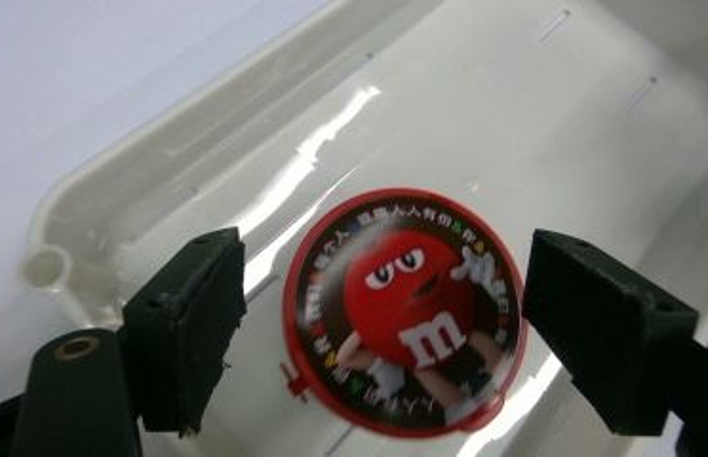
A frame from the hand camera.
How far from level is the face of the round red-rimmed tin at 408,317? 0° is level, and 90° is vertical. 1 degree
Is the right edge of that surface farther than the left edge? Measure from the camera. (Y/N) Y
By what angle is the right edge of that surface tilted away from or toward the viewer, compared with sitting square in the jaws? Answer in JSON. {"direction": "away", "degrees": 6}
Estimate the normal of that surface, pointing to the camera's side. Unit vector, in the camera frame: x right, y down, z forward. [0.12, -0.29, -0.95]
